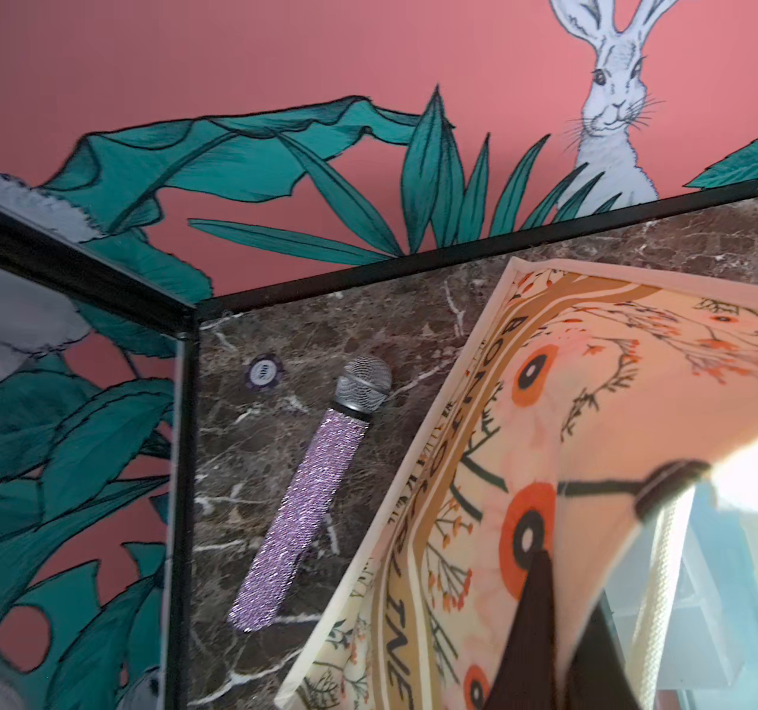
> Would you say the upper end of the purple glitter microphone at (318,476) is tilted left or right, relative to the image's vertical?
Right.
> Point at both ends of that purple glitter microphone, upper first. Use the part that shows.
(376,358) and (242,632)
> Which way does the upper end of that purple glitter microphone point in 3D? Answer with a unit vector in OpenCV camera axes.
(0.43, -0.90, 0.06)
